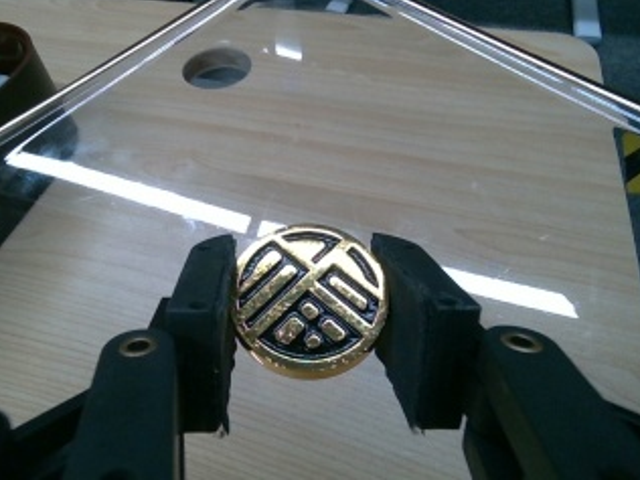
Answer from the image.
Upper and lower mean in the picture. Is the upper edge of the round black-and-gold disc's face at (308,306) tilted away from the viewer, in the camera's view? yes
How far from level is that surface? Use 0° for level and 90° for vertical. 7 deg
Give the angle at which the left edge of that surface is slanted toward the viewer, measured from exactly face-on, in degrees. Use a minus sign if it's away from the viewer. -1
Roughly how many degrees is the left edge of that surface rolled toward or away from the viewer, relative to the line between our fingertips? away by 7 deg
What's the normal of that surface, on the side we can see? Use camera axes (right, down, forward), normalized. [0.00, -0.46, -0.89]
